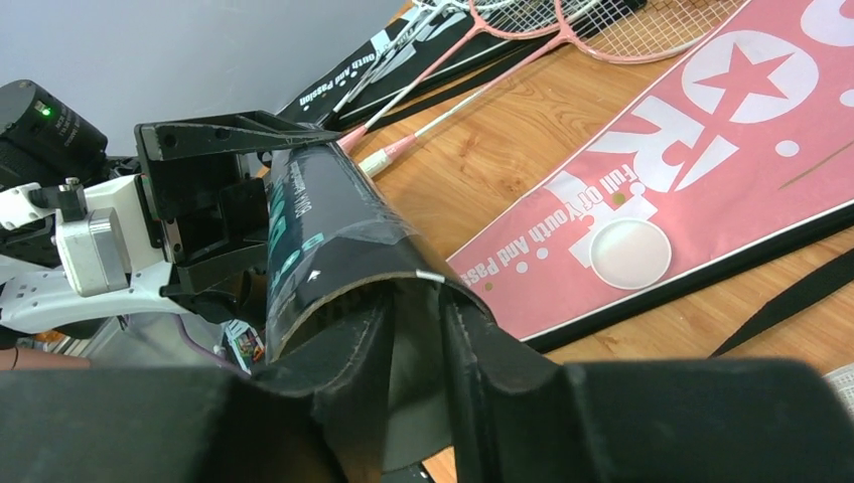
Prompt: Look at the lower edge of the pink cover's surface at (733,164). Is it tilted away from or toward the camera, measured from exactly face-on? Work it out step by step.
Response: Normal (right, down, forward): x=-0.45, y=-0.38, z=-0.81
Result: Toward the camera

